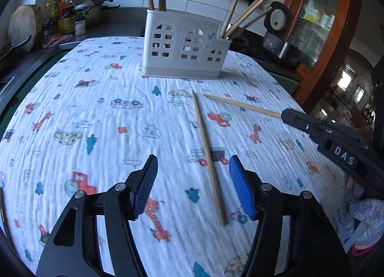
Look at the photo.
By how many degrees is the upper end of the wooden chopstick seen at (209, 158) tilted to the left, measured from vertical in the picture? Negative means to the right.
13
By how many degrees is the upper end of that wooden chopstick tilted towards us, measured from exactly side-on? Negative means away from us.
-35
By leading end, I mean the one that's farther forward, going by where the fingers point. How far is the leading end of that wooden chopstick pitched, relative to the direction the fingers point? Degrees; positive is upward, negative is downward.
31
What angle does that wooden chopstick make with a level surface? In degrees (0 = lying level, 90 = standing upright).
1°
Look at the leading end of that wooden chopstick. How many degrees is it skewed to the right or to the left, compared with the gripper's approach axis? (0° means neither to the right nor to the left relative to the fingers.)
9° left
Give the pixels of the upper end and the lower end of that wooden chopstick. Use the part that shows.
(193, 90) and (224, 225)
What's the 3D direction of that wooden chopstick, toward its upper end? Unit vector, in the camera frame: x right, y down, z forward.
[-0.14, -0.80, 0.59]
